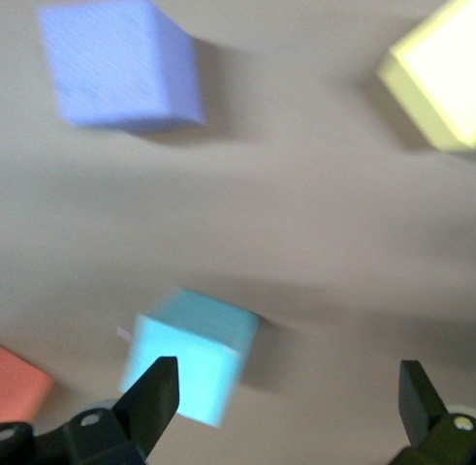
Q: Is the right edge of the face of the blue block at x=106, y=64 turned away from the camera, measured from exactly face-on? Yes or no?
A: no
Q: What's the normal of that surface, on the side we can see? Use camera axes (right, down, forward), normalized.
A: (-0.24, 0.17, -0.96)
